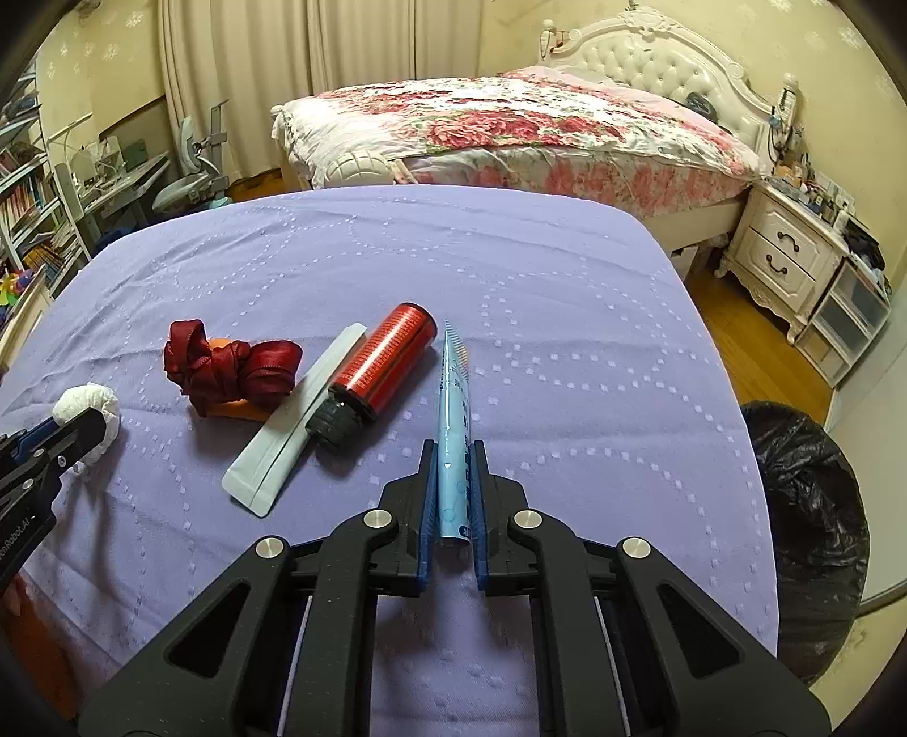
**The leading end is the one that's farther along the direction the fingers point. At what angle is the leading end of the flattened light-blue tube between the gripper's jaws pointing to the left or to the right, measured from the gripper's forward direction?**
1° to the right.

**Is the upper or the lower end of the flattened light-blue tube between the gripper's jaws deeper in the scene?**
The upper end.

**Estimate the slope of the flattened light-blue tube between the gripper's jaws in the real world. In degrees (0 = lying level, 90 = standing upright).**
4°.

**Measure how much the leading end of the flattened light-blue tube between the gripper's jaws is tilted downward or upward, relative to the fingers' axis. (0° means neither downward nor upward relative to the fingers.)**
32° upward.

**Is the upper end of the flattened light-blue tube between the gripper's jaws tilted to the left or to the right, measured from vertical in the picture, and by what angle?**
1° to the right.

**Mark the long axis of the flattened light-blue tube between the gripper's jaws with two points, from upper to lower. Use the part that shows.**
column 456, row 325 and column 452, row 541

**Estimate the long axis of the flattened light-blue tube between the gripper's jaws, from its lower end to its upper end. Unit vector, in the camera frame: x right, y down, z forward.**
[0.02, -0.74, 0.68]

